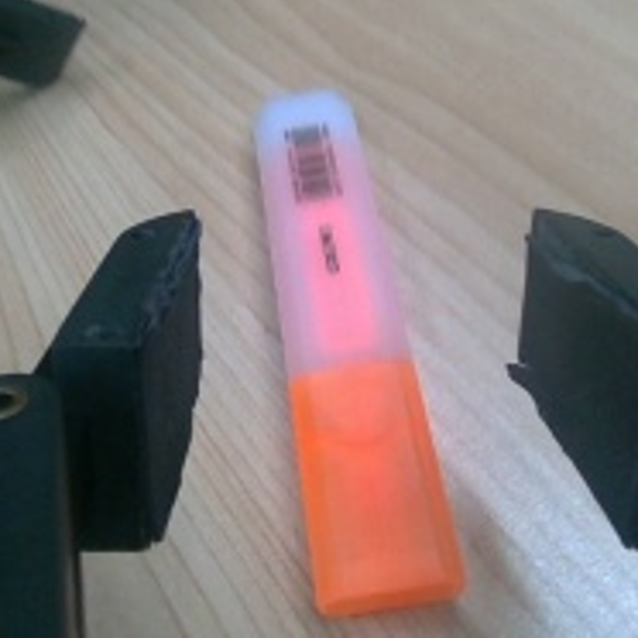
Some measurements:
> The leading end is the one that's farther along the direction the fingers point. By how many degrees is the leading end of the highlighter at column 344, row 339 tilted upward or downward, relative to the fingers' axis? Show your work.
Ends: upper column 298, row 94; lower column 394, row 610
Axis, lower to upper (right, down, forward): x=-0.14, y=-0.84, z=0.52
Fingers: x=-0.03, y=-0.41, z=0.91
Result: Up by 34°
